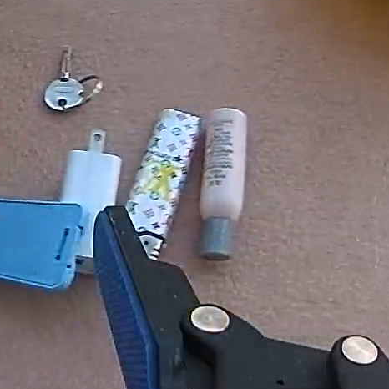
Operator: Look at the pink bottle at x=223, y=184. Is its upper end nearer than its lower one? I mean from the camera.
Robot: nope
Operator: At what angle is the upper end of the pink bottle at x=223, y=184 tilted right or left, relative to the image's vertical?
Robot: right by 5°
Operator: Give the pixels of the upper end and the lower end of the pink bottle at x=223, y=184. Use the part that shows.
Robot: x=228, y=107 and x=214, y=260
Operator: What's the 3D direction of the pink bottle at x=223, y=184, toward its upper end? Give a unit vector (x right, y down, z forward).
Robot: x=0.09, y=-0.95, z=0.28
